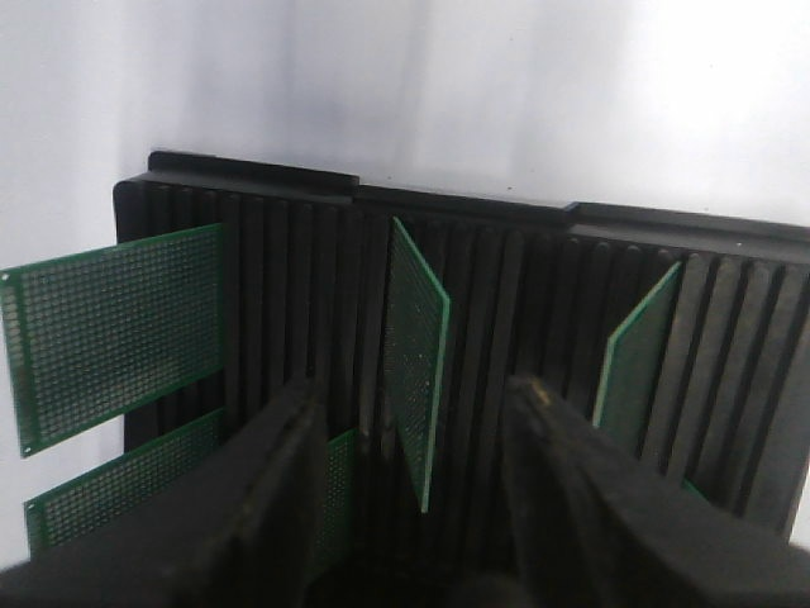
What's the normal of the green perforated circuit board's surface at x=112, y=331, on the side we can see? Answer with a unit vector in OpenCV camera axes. (0.82, 0.25, -0.51)
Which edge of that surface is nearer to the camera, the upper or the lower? upper
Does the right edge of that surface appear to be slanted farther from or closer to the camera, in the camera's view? farther
